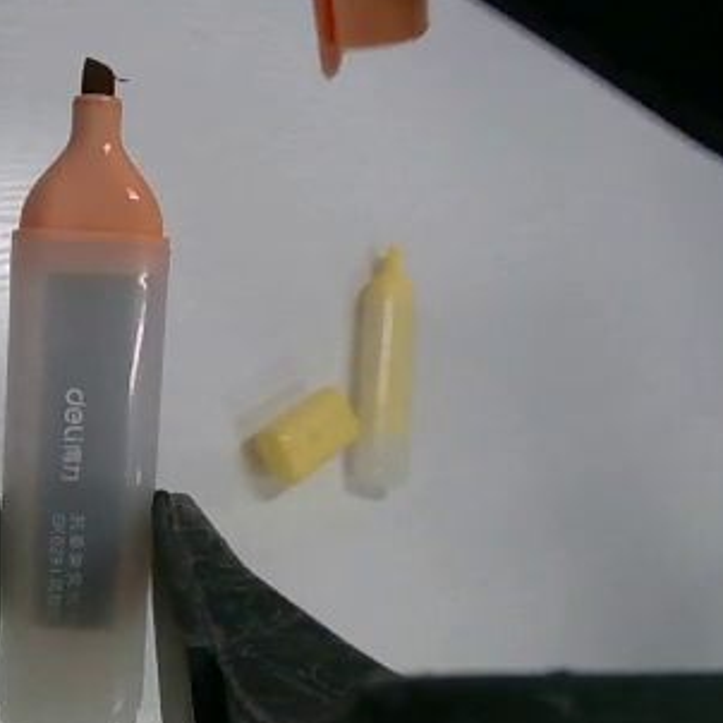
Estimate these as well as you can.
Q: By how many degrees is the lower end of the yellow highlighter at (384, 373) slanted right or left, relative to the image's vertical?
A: Left by 2 degrees.
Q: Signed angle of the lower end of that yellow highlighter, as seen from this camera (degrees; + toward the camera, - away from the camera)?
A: 21
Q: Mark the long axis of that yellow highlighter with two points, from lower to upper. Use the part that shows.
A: (378, 497) and (388, 247)
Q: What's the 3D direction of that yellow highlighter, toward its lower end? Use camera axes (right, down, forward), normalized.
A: [-0.04, 0.93, -0.36]
